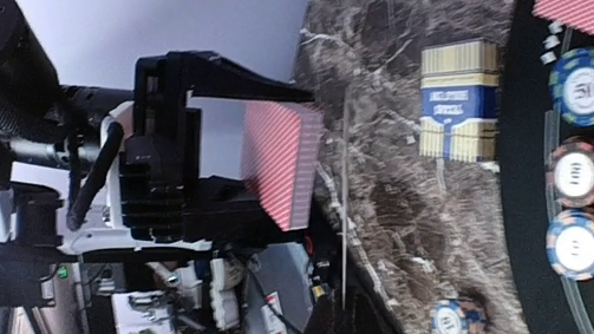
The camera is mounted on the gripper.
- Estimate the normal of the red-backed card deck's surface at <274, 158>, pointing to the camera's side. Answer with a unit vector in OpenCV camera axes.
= (-0.90, 0.02, -0.43)
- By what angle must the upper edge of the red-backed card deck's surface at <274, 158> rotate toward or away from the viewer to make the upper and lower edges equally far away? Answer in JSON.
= {"turn": "away", "degrees": 1}
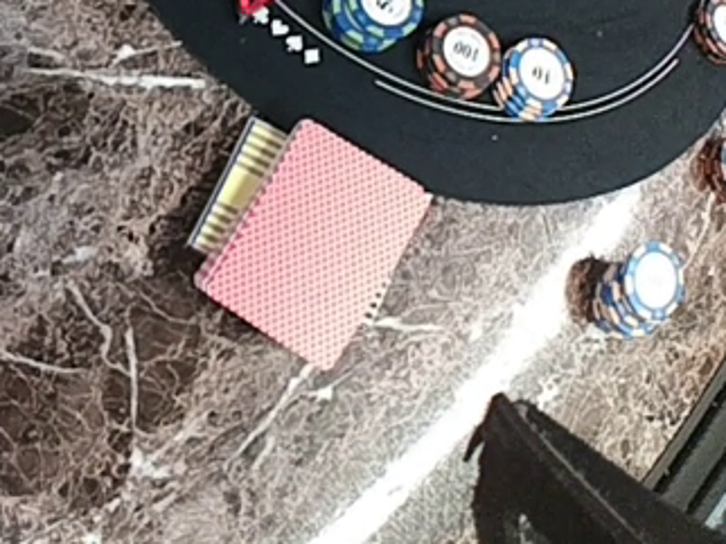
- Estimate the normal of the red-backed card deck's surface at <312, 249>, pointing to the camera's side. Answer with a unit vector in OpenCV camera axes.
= (0.31, -0.07, -0.95)
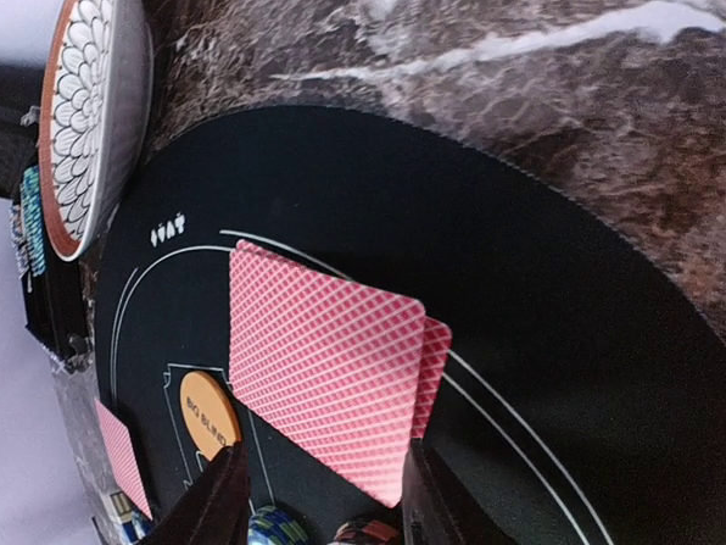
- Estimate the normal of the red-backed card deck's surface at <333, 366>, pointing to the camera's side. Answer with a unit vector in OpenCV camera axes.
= (-0.62, 0.13, -0.77)
